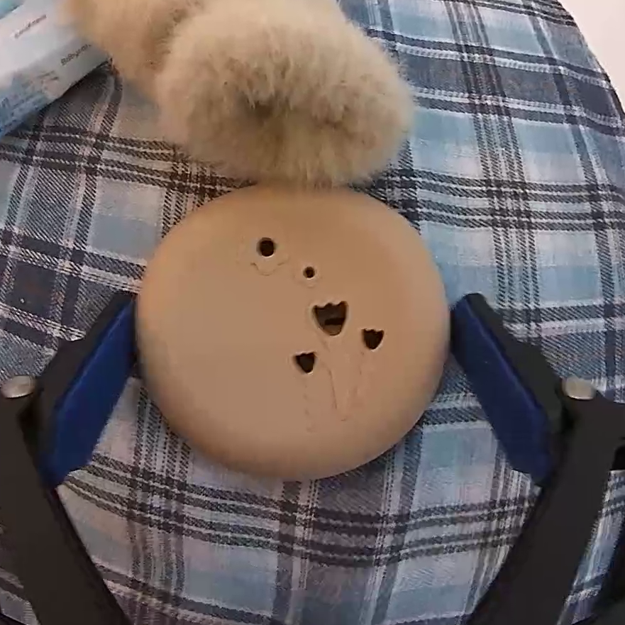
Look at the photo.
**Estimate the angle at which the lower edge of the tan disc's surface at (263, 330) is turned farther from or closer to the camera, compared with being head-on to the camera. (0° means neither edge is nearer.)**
8 degrees closer

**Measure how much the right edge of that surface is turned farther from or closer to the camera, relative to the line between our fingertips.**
1 degree closer

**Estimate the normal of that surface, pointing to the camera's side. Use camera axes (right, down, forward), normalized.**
[0.03, -0.18, -0.98]

